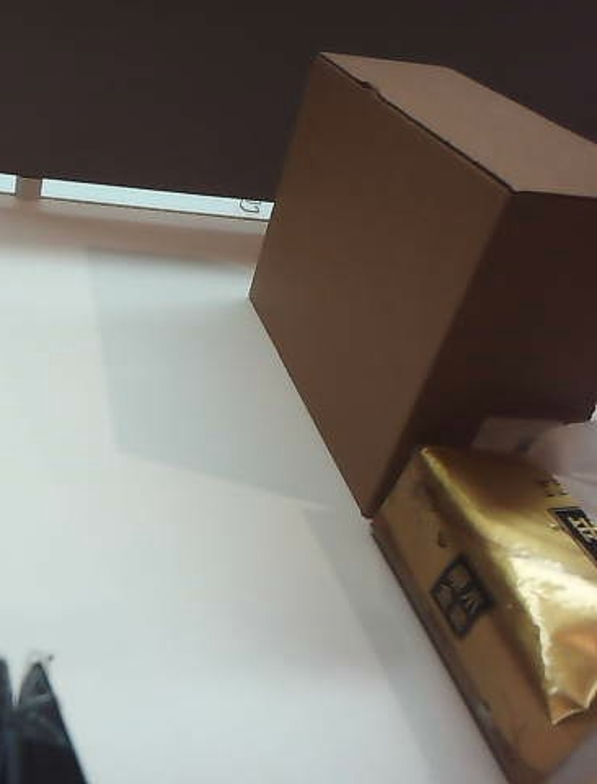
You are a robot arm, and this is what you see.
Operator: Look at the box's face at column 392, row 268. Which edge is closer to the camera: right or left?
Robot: right
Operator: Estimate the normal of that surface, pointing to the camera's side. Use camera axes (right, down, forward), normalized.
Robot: (-0.92, -0.05, -0.40)
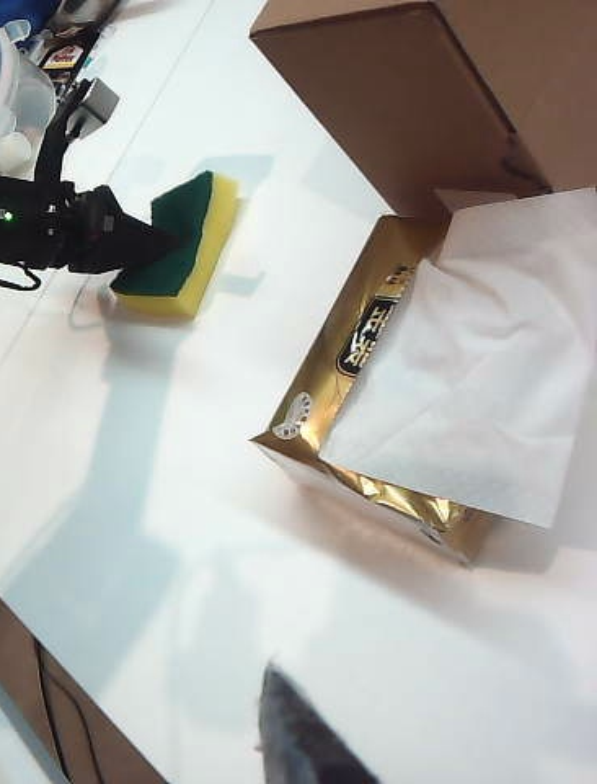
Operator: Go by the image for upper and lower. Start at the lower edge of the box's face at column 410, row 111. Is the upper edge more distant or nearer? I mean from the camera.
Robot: nearer
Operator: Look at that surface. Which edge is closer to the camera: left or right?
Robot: right
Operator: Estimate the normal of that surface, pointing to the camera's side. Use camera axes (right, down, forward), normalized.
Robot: (-0.50, 0.85, -0.16)
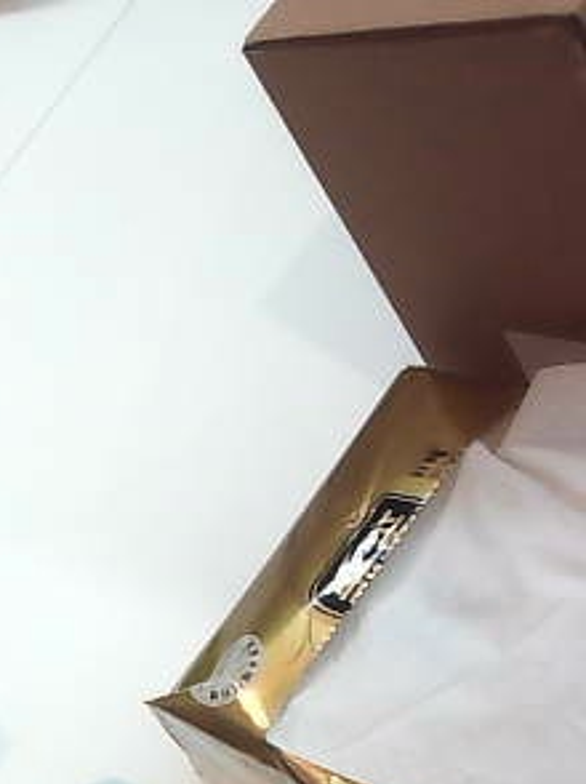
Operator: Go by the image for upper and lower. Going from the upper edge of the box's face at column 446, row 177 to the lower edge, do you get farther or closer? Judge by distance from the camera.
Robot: farther
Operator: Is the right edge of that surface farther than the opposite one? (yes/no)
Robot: no
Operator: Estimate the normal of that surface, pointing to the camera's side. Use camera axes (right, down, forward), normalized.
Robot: (-0.56, 0.74, -0.37)
